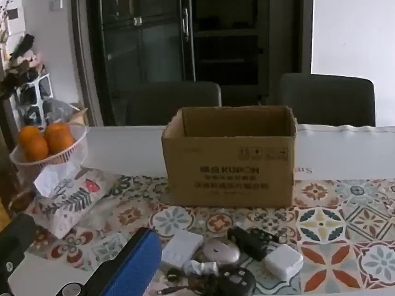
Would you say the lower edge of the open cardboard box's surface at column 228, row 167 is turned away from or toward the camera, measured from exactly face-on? Away
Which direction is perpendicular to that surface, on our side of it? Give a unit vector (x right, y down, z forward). (-0.21, 0.49, -0.85)
